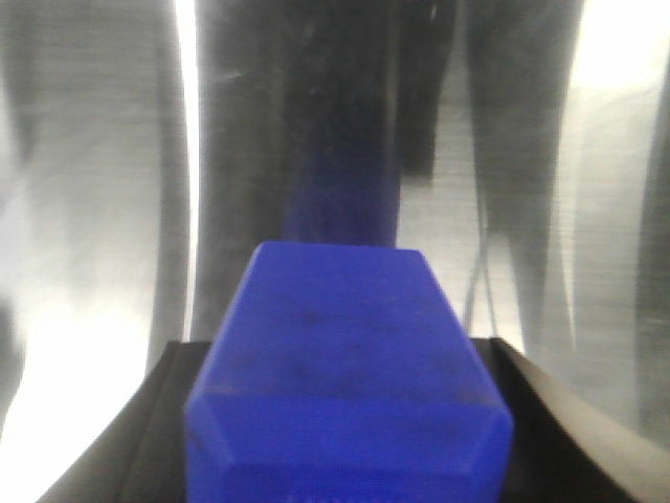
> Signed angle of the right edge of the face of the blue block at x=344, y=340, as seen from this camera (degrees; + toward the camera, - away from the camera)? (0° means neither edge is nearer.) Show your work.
Normal (right, down, forward): x=0.06, y=-0.92, z=-0.39
Result: -8
